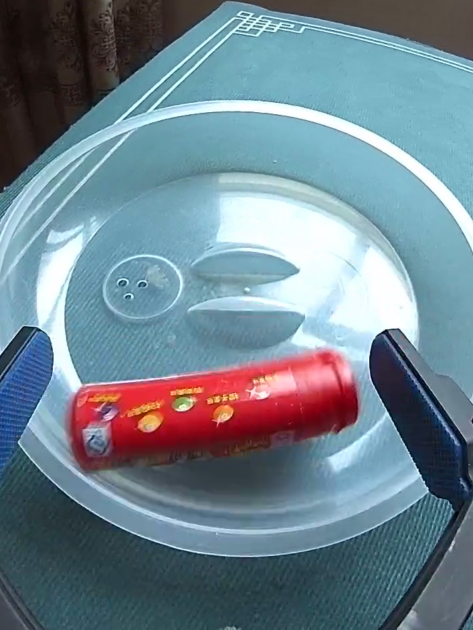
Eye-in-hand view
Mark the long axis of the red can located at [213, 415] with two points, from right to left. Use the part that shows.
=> [355, 383] and [69, 431]
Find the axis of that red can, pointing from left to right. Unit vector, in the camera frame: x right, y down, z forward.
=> x=0.98, y=-0.17, z=0.11
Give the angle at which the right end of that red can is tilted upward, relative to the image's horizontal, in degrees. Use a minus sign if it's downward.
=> 9
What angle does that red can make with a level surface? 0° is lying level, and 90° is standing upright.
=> 3 degrees
